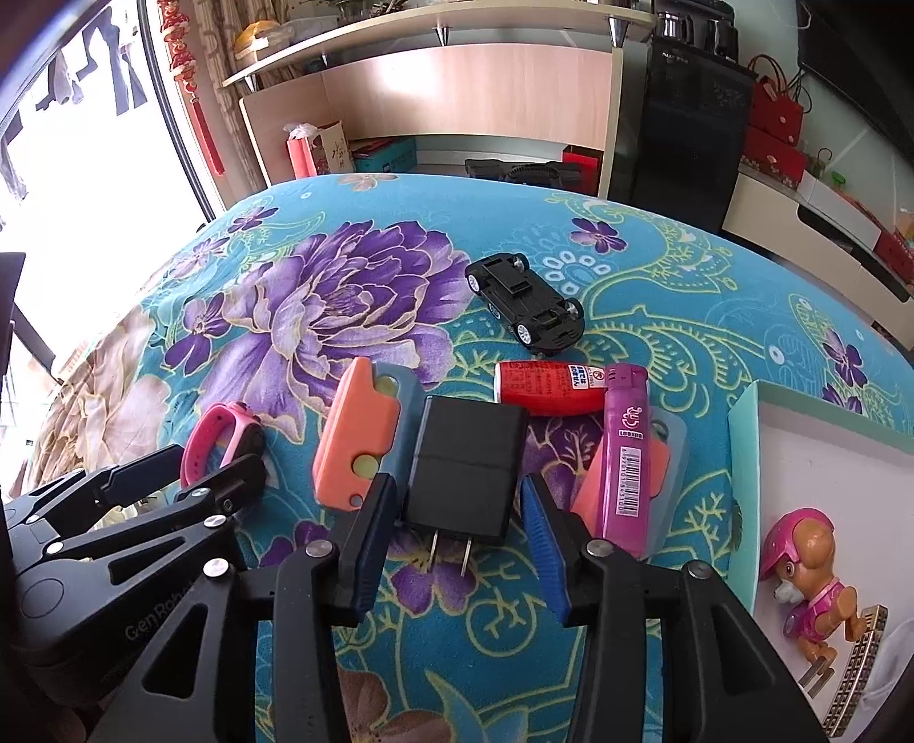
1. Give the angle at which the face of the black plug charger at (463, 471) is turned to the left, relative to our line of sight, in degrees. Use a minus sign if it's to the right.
6
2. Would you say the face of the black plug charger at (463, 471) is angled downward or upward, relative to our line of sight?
Upward
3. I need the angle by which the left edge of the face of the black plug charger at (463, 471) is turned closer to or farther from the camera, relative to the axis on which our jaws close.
Farther from the camera by 8°
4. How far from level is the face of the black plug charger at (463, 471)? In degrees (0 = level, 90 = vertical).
10°
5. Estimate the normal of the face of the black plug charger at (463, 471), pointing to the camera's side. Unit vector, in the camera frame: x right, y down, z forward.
(-0.12, -0.47, -0.88)
